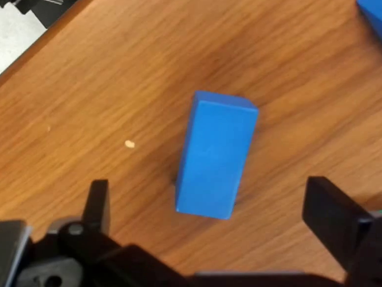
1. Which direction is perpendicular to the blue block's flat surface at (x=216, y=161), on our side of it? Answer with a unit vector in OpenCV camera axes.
(0.01, 0.33, -0.95)
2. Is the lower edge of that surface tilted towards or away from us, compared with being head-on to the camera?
away from us
